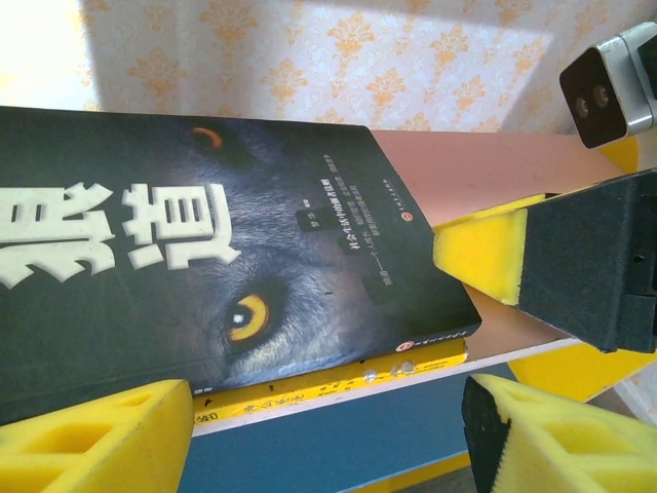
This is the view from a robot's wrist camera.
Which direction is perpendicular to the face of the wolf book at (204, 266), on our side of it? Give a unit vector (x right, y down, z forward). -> x=0.27, y=-0.62, z=-0.74
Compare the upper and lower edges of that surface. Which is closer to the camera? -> The lower edge.
